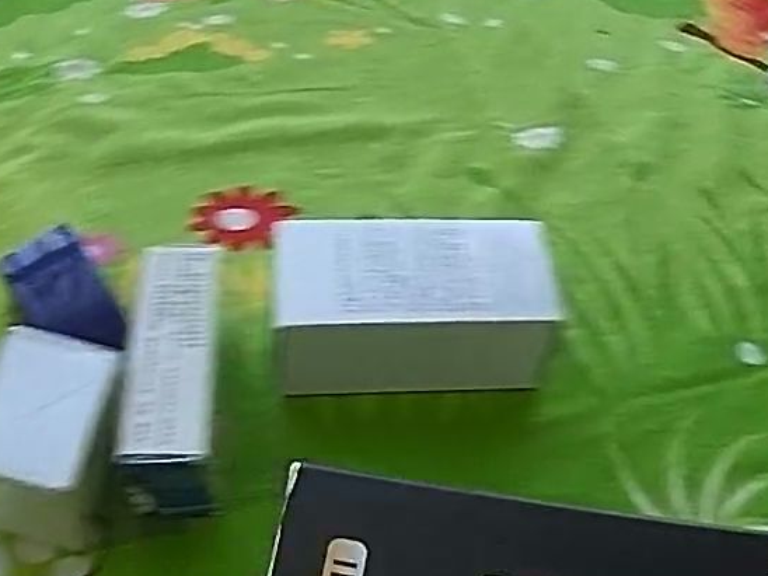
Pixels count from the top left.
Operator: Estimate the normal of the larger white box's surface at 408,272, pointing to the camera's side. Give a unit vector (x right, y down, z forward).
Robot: x=0.07, y=-0.63, z=-0.77
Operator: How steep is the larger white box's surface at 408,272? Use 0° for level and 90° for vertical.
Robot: 1°.
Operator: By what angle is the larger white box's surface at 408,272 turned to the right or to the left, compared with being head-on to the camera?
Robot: Right by 7°.
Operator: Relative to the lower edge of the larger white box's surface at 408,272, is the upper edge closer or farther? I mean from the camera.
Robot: Farther.
